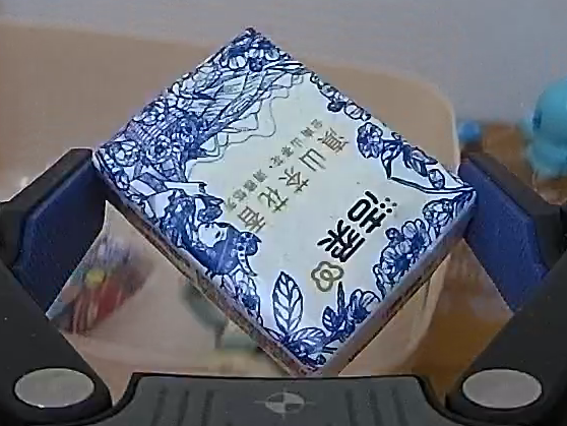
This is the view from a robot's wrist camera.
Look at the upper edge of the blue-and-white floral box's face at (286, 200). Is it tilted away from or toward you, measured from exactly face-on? away
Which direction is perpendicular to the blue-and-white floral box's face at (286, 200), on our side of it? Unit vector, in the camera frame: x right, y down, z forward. x=-0.04, y=-0.39, z=-0.92
